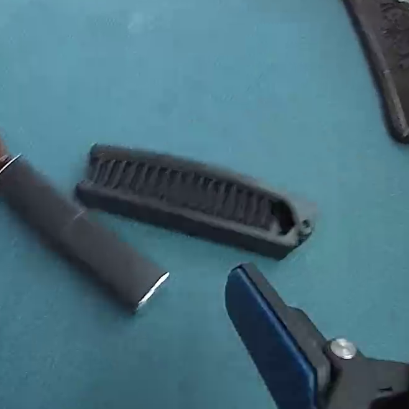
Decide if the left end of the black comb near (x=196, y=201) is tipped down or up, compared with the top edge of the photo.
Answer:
Up.
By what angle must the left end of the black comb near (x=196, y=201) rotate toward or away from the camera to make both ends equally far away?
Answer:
Turn it away from the camera by 1 degree.
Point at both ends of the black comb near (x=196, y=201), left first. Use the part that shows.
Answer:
(x=81, y=166) and (x=310, y=235)
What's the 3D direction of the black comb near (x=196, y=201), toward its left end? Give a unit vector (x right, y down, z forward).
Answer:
[-0.96, -0.29, -0.04]
